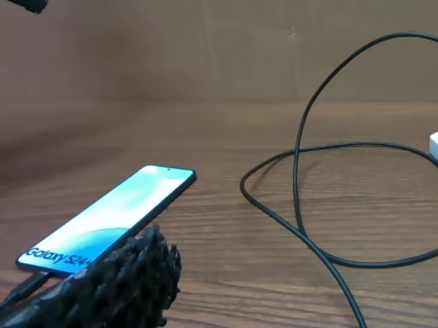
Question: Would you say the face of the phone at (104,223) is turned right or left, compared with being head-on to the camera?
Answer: left

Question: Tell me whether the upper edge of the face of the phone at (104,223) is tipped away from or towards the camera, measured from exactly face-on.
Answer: away from the camera

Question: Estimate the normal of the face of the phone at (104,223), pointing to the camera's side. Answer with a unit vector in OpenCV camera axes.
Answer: x=-0.22, y=-0.84, z=-0.49

